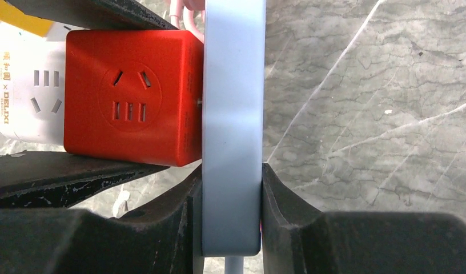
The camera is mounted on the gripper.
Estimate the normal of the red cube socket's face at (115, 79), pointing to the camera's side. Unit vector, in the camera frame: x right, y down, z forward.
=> x=-0.18, y=0.06, z=-0.98
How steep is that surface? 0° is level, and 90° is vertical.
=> 16 deg
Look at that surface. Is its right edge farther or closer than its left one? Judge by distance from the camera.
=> closer
